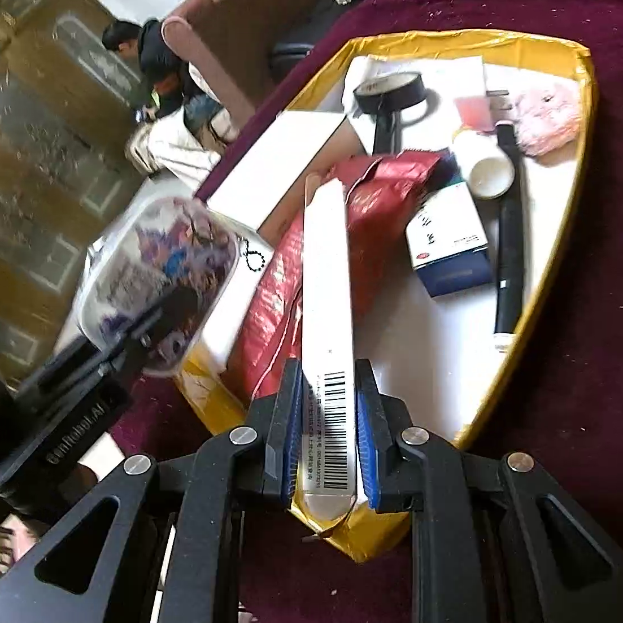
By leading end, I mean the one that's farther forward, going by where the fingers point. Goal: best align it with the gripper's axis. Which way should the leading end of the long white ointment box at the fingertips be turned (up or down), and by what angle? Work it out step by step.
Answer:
Ends: upper (327, 178); lower (325, 531)
Axis, lower to upper (right, down, forward): x=0.02, y=-0.90, z=0.45
Fingers: x=0.03, y=-0.34, z=0.94
Result: Turn it down by 43°.
